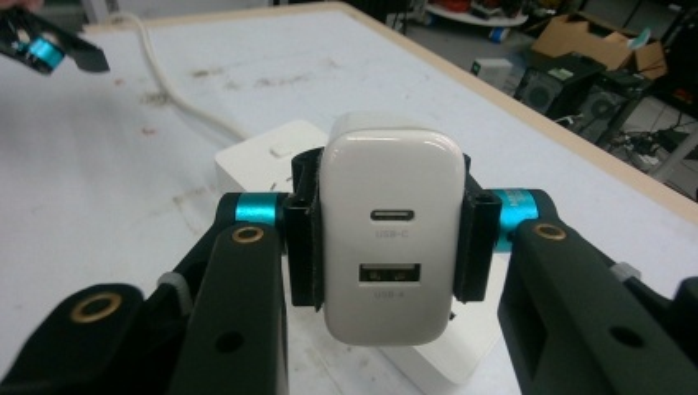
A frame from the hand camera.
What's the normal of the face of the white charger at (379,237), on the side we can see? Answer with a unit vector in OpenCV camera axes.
(0.01, 0.29, -0.96)
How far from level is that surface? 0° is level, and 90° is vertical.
62°.
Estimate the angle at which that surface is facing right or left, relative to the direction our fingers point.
0°.
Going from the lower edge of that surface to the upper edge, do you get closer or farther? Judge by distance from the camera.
Closer.
